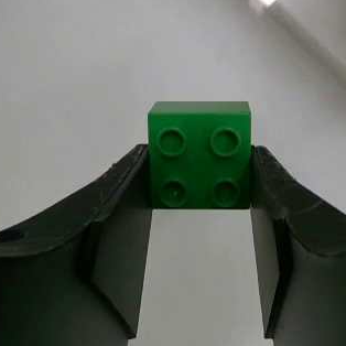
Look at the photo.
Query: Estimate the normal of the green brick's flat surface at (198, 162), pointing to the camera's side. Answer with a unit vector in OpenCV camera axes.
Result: (-0.14, 0.31, -0.94)
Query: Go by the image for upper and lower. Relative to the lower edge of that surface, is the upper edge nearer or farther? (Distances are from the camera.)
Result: Nearer.
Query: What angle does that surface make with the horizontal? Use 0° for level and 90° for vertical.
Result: 5°.
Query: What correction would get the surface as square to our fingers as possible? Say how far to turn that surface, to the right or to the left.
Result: Turn it 3° right.
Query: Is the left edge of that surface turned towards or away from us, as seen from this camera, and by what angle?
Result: 5° away.
